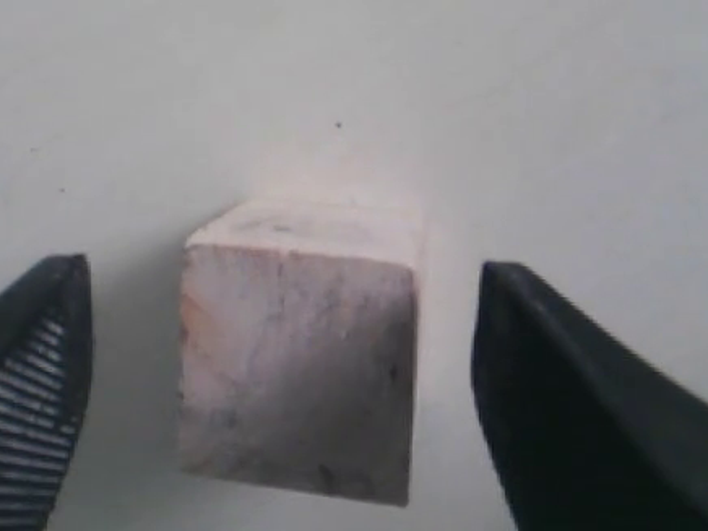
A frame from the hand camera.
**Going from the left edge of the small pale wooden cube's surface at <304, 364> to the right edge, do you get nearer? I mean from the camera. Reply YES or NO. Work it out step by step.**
Normal (right, down, forward): x=-0.11, y=0.24, z=-0.96
Result: YES

